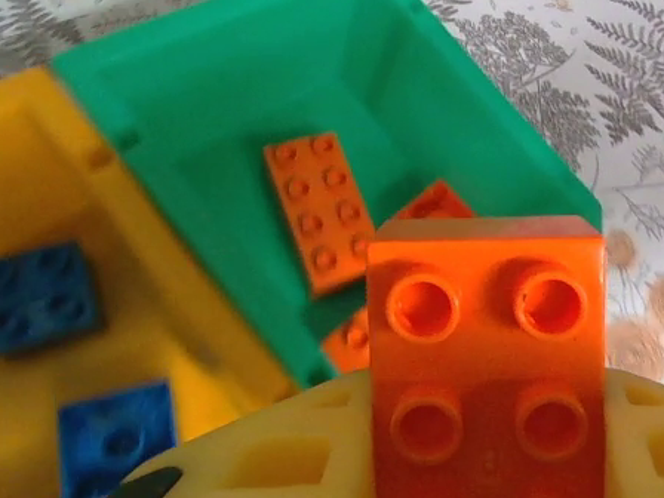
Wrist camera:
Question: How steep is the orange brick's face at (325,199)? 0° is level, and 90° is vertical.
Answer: 1°.

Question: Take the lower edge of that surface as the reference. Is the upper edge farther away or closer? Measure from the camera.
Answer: Farther away.

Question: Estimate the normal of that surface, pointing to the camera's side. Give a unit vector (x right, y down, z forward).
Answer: x=0.13, y=-0.31, z=-0.94

